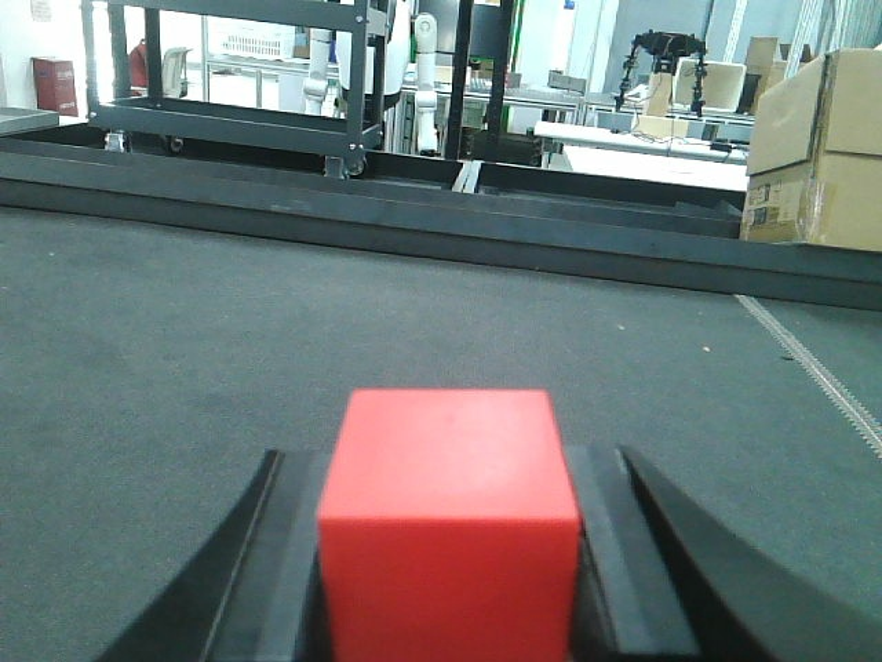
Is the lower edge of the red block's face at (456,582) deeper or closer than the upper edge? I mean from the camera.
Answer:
Deeper.
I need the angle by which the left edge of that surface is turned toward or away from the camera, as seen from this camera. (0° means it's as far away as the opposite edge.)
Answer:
3 degrees toward.
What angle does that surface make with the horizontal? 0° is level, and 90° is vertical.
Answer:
88 degrees.
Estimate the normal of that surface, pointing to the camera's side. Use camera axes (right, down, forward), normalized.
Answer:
(0.02, 0.39, -0.92)
